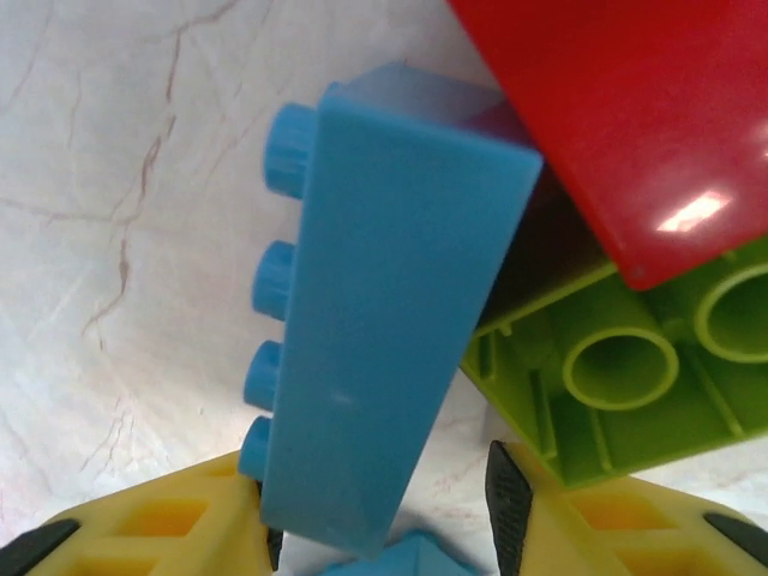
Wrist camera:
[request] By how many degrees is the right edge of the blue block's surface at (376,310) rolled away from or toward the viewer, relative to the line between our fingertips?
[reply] 10° toward
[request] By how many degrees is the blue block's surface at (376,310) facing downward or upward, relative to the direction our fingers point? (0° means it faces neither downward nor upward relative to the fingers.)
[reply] 4° down
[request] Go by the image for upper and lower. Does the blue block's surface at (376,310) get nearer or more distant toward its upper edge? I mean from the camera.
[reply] nearer
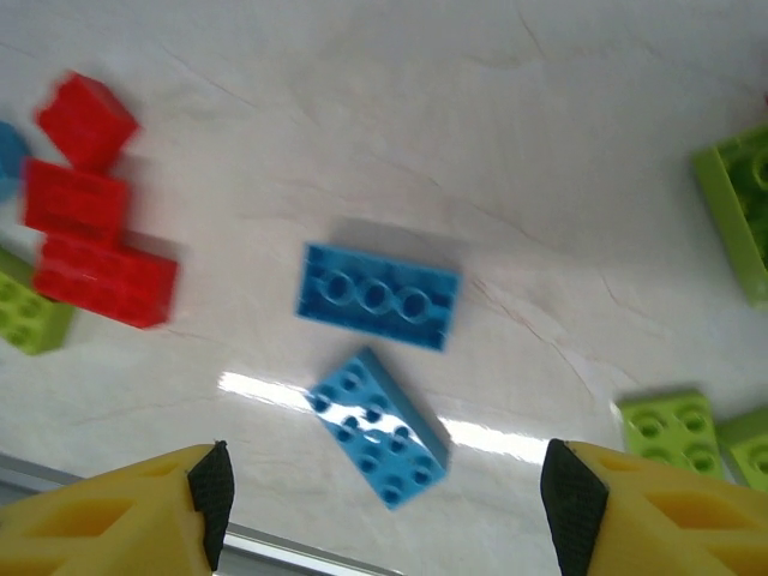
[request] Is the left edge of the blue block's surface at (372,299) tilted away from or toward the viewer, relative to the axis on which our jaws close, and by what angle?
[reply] 13° away
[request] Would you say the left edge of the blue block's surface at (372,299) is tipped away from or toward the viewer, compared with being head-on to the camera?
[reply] away
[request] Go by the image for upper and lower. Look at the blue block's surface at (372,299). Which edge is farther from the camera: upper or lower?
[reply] lower
